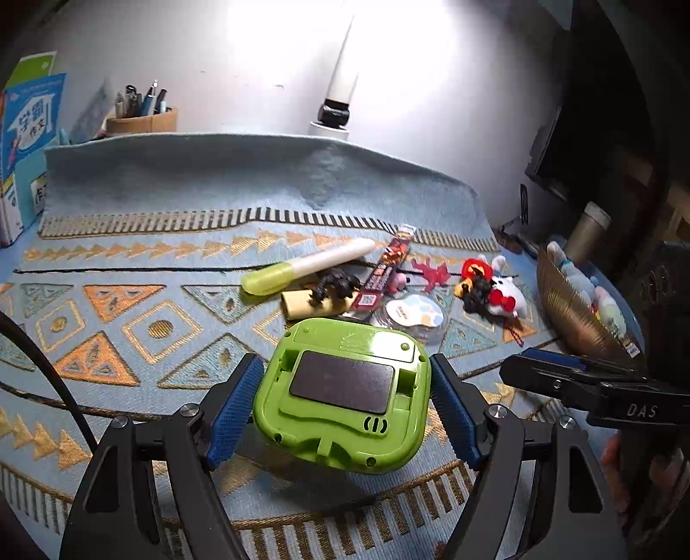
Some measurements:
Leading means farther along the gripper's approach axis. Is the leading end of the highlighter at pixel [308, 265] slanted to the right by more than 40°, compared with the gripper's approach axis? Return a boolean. true
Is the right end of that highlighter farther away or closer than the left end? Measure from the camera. farther away
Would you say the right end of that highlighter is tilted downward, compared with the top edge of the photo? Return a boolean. false
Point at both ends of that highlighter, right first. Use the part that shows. [375, 241] and [243, 289]
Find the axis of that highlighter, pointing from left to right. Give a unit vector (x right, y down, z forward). (0.84, -0.34, 0.43)
